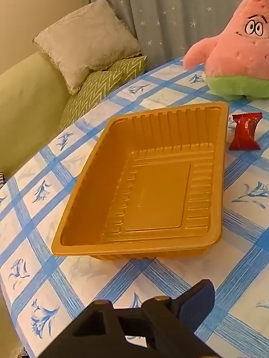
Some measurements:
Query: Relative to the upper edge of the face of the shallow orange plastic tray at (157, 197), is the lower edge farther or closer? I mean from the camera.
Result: closer
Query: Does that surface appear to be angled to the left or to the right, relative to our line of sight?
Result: left
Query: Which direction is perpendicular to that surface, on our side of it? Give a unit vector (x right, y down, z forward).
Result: x=-0.35, y=-0.70, z=-0.62
